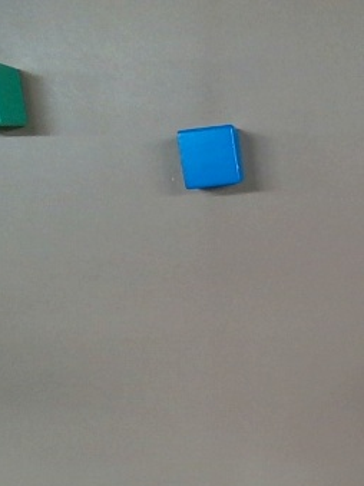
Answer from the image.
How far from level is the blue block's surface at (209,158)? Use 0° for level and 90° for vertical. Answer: 2 degrees
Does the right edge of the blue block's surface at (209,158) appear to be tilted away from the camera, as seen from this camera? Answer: No
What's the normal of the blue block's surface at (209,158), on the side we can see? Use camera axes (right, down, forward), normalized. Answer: [-0.22, 0.16, -0.96]
